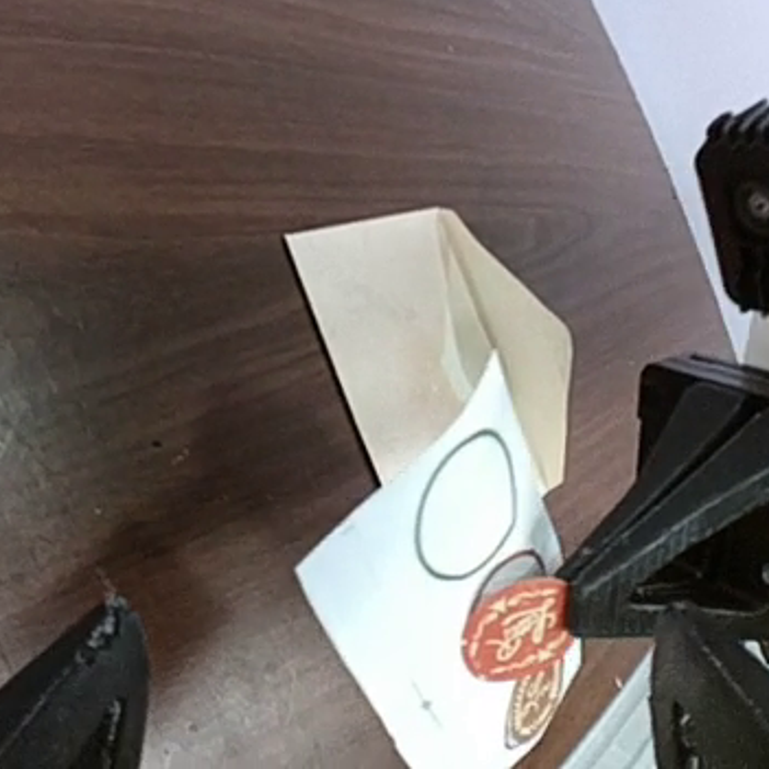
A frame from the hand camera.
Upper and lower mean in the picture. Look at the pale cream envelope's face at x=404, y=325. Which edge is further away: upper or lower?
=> Upper
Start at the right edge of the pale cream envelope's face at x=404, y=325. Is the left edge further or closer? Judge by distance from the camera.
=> Closer
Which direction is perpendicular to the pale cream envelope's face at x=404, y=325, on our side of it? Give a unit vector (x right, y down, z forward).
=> (0.69, -0.23, -0.69)
